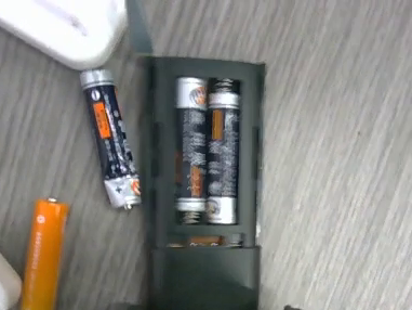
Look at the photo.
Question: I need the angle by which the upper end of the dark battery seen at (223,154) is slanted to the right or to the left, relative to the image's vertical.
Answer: 2 degrees to the right

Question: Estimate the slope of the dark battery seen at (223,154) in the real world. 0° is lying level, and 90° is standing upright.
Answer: 2 degrees

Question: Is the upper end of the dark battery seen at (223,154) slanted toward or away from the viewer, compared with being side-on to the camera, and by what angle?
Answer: 6 degrees away from the viewer

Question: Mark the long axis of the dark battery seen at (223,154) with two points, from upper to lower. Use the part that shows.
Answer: (225,79) and (221,223)

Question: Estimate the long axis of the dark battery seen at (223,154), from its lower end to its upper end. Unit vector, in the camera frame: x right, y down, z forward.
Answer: x=0.03, y=-1.00, z=0.09

